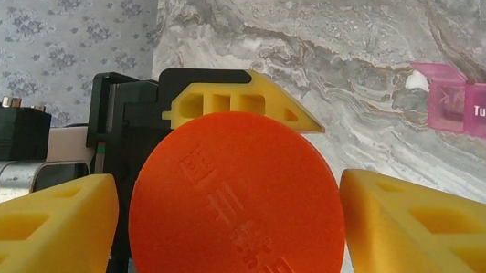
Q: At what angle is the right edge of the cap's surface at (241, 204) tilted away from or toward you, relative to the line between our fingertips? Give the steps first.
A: Normal (right, down, forward): x=-0.07, y=0.02, z=-1.00
Line between the fingertips: x=1.00, y=-0.02, z=0.04
Result: toward by 6°
